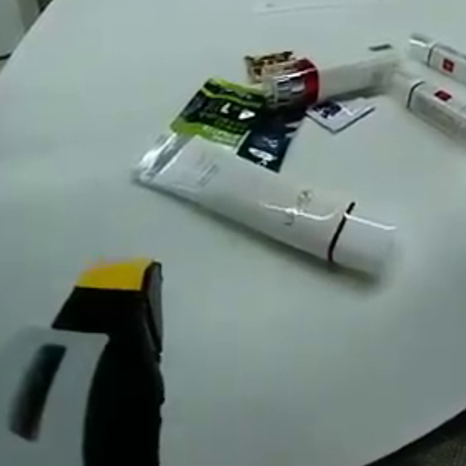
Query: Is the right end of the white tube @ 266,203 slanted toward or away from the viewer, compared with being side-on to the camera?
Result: Toward.
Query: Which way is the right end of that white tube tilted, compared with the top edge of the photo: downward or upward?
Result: Down.
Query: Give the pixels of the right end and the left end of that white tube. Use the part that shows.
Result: 389,254 and 148,141
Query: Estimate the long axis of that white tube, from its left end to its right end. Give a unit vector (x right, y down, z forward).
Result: [0.75, 0.41, -0.52]
